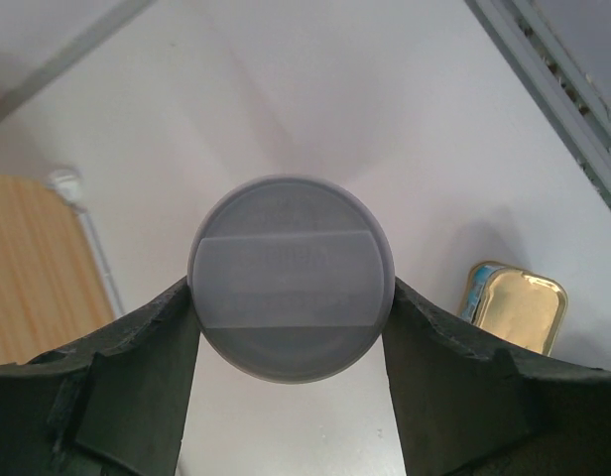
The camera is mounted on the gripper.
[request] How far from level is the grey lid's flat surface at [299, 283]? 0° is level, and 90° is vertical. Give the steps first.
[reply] Normal (right, down, forward): [-0.03, 0.08, -1.00]
Up: [-0.19, -0.03, -0.98]
Result: 11 degrees
